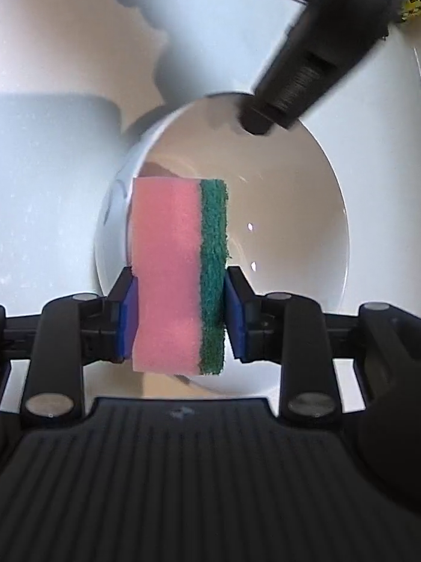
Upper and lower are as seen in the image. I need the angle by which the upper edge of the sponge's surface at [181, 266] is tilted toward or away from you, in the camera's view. 3 deg toward me
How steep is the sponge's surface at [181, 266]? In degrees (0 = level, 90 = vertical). 39 deg
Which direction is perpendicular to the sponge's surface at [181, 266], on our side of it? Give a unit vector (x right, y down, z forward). (-0.01, 0.08, -1.00)
